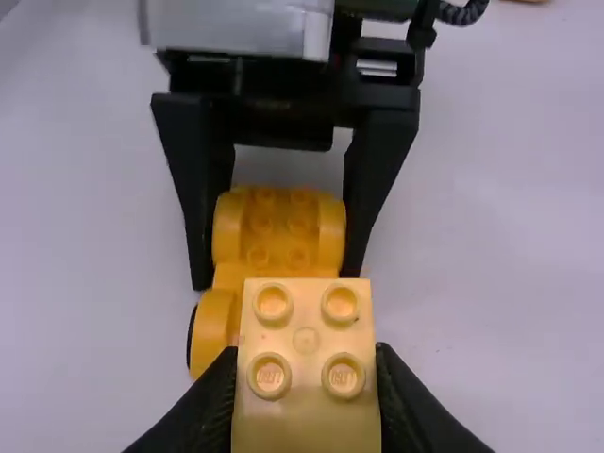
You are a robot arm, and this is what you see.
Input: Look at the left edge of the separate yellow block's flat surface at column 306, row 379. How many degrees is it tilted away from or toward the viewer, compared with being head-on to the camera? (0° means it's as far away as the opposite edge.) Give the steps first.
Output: Normal (right, down, forward): [0.02, -0.39, -0.92]
Result: toward the viewer by 2 deg
